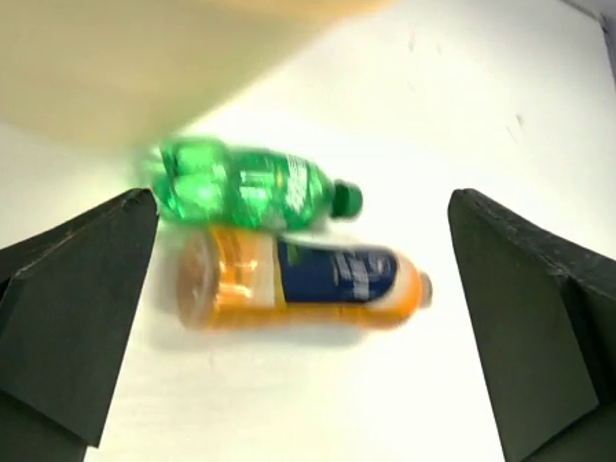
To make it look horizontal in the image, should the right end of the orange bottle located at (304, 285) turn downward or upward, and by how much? Turn it up by 5°
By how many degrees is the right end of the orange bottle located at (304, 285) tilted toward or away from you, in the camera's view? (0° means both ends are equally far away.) Away by 36°
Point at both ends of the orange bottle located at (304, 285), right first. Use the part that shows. (431, 295) and (176, 274)
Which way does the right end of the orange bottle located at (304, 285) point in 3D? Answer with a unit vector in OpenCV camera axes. (0.82, 0.12, 0.56)
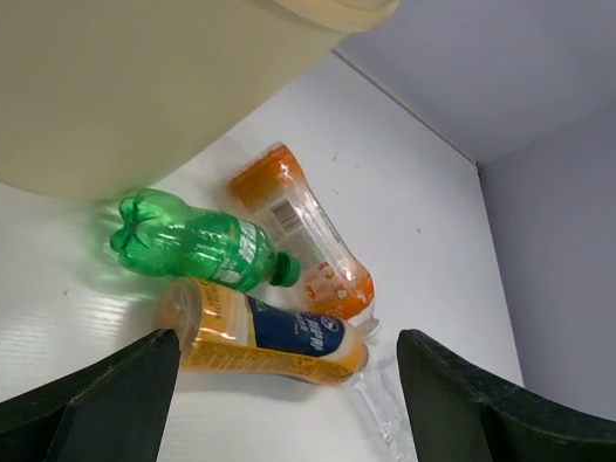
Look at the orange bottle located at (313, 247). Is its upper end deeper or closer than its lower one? Closer
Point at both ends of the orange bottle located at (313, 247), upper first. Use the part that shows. (253, 160) and (371, 333)
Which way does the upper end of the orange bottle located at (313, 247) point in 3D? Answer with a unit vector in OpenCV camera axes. (-0.56, -0.81, -0.16)
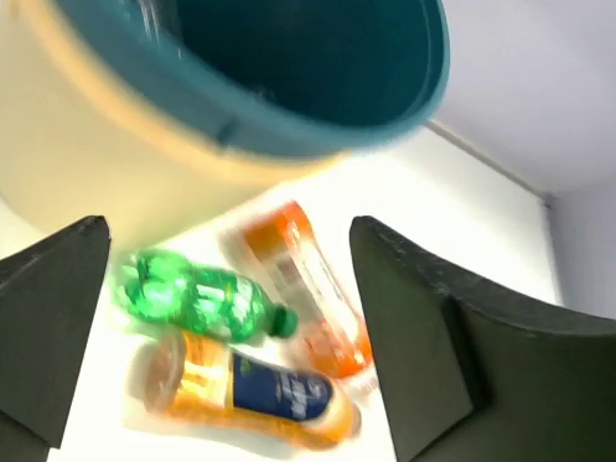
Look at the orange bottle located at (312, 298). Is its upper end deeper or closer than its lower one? Closer
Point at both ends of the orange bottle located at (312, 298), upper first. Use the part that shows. (267, 212) and (363, 395)
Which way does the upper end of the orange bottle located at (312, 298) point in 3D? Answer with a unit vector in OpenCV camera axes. (-0.46, -0.88, -0.10)
